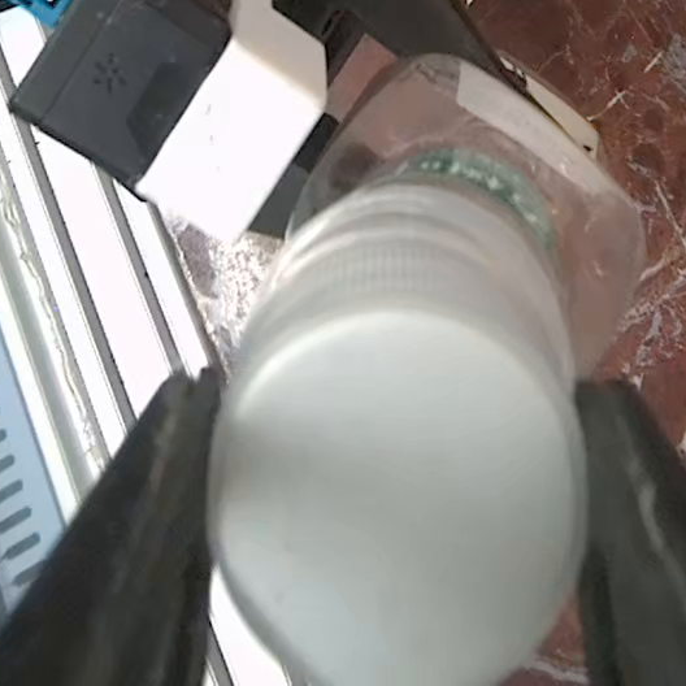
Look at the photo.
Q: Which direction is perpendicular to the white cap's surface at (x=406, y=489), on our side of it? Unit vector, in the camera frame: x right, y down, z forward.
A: (-0.10, 0.38, -0.92)
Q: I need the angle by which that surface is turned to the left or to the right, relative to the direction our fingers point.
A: 3 degrees left
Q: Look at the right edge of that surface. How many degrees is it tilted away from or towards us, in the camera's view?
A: 2 degrees towards
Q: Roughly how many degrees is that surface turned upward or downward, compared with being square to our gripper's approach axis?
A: 28 degrees up
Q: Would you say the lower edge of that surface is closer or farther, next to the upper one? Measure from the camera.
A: farther
